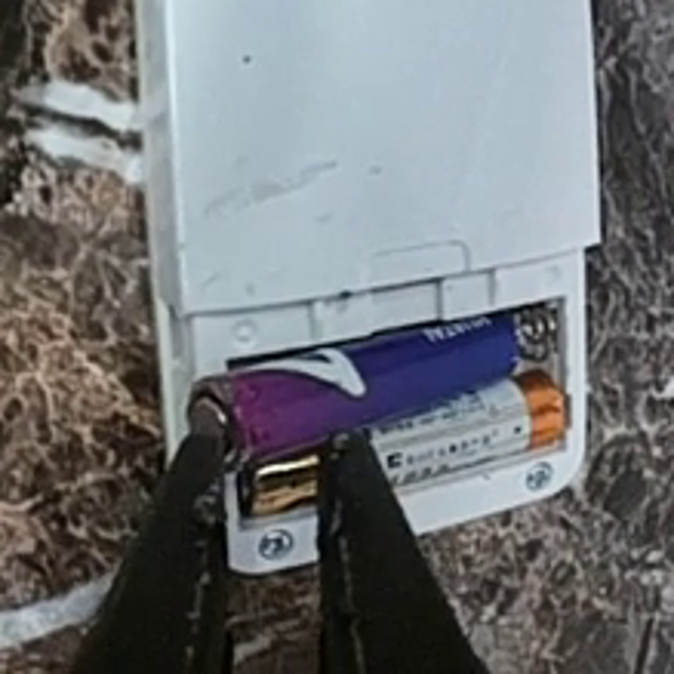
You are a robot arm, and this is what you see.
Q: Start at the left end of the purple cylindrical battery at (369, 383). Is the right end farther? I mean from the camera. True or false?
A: true
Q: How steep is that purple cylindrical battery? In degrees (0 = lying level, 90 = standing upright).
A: 14°
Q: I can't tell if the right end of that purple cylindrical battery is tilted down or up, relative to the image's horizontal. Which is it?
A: up
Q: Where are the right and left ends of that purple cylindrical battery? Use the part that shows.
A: (520, 338) and (216, 422)
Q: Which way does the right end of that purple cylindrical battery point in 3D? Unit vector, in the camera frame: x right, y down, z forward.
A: (0.80, -0.19, 0.56)
